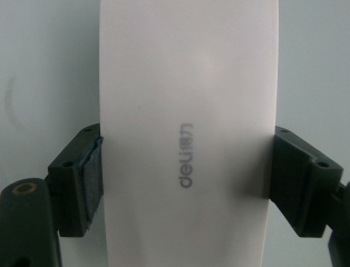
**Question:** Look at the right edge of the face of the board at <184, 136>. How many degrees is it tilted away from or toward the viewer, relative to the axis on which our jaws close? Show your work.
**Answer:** Normal (right, down, forward): (0.03, 0.10, -0.99)
Line between the fingertips: (1.00, 0.01, 0.05)
Result: toward by 1°

